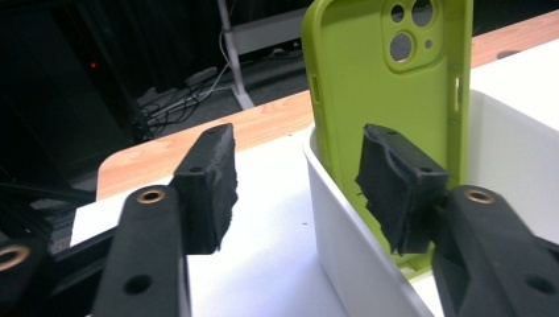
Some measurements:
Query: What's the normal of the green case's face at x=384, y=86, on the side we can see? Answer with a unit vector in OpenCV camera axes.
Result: (0.29, 0.29, -0.91)
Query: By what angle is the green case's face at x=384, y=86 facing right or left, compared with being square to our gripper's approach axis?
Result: Right by 17 degrees.
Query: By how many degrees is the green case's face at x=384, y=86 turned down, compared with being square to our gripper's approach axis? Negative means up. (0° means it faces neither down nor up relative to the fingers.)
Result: 0
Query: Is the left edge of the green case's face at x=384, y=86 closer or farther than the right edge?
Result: Closer.
